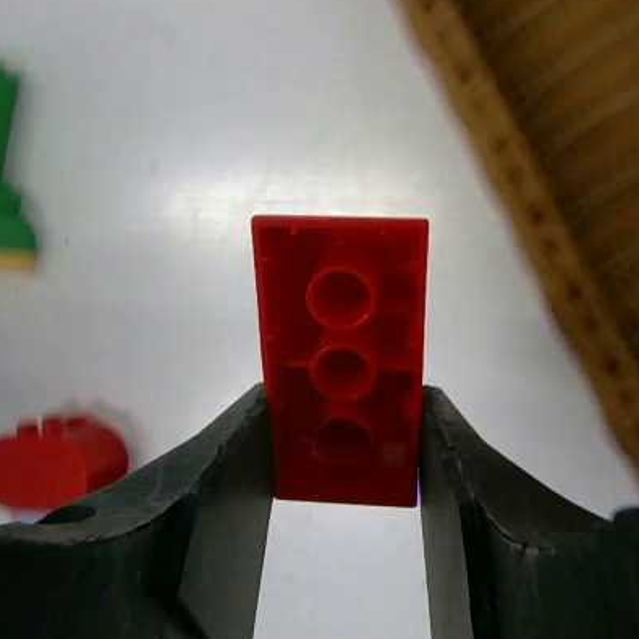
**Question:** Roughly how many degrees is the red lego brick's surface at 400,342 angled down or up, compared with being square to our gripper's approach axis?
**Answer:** 31° up

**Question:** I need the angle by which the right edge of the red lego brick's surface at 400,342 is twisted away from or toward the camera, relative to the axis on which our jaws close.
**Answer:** 4° toward the camera

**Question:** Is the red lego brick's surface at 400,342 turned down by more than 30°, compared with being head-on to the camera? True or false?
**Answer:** false

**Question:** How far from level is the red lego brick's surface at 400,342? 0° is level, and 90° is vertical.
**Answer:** 20°

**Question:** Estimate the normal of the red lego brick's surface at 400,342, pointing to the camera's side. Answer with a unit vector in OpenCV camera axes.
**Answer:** (-0.16, 0.32, -0.93)

